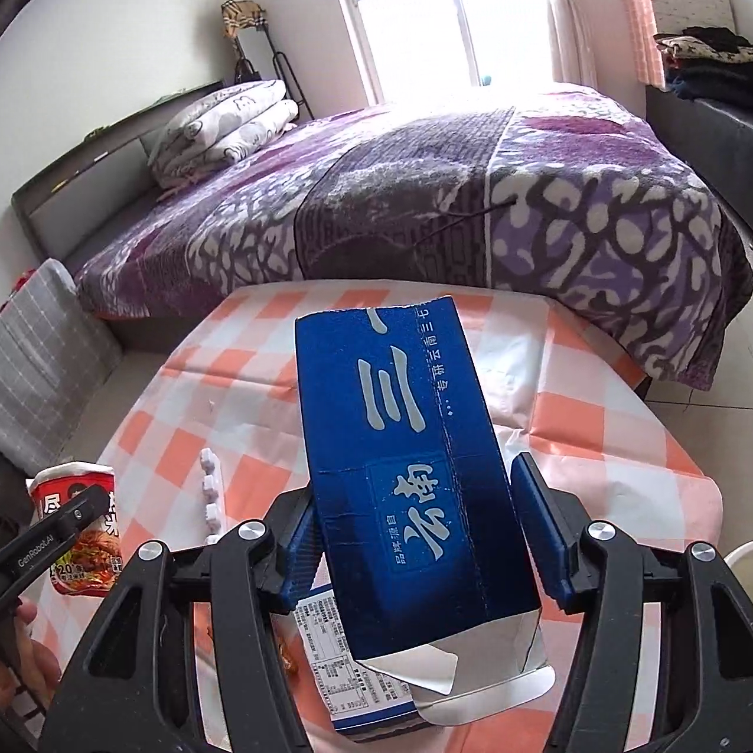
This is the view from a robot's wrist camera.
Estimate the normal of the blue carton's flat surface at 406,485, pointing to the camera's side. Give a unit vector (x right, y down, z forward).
x=-0.02, y=-0.42, z=-0.91
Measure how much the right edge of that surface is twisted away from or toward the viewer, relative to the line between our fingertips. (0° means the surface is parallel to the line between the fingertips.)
away by 6 deg
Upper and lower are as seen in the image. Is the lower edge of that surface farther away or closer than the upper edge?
closer
